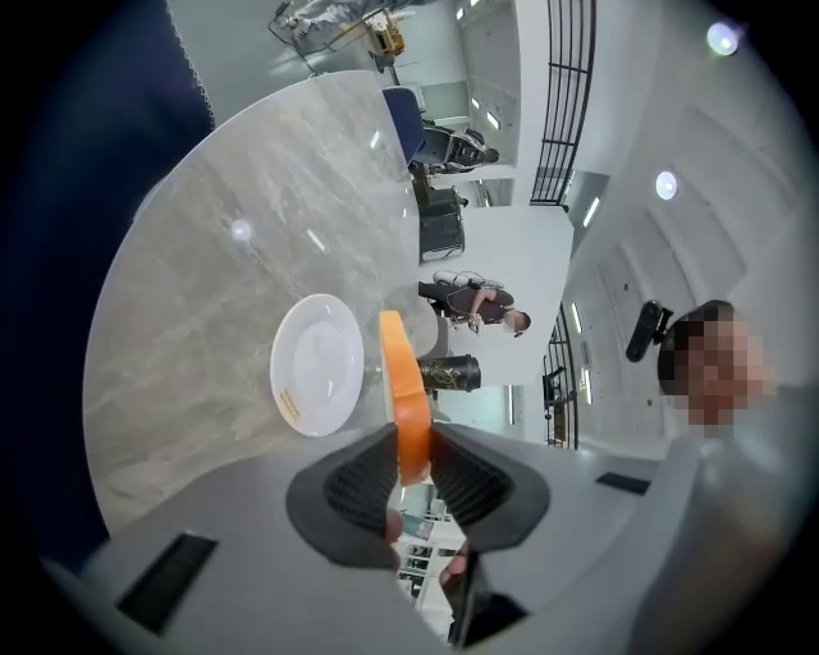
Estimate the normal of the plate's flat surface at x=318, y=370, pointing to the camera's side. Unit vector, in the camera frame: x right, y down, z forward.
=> x=0.96, y=-0.05, z=-0.28
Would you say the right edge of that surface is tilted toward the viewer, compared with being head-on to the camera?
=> nope
